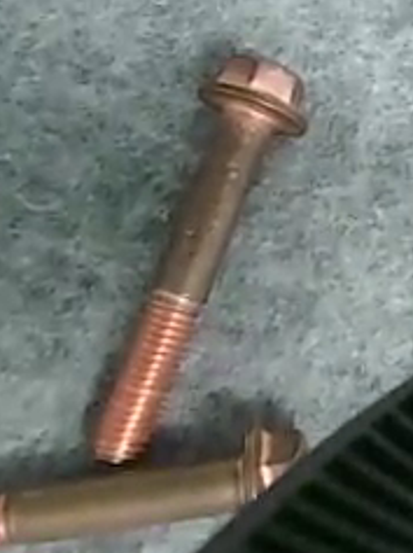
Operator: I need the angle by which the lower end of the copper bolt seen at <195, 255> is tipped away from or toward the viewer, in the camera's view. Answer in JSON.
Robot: {"direction": "toward", "degrees": 6}
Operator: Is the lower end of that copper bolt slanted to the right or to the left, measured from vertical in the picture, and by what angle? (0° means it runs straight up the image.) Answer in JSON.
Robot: {"direction": "left", "degrees": 22}
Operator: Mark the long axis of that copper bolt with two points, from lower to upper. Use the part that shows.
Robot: <110, 463> and <274, 63>
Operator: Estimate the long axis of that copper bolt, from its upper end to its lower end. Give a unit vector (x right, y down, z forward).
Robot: x=-0.34, y=0.94, z=-0.08
